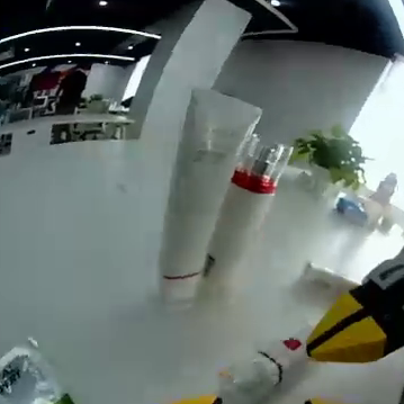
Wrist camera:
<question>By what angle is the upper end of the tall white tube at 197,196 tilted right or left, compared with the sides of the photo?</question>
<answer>16° right</answer>
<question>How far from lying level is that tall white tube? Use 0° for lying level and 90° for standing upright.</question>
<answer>87°</answer>
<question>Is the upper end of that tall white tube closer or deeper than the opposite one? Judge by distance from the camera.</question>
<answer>closer</answer>
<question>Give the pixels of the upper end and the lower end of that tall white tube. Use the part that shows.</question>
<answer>233,94 and 174,302</answer>
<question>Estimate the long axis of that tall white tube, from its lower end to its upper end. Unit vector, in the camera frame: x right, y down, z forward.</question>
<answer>x=0.24, y=-0.92, z=-0.31</answer>
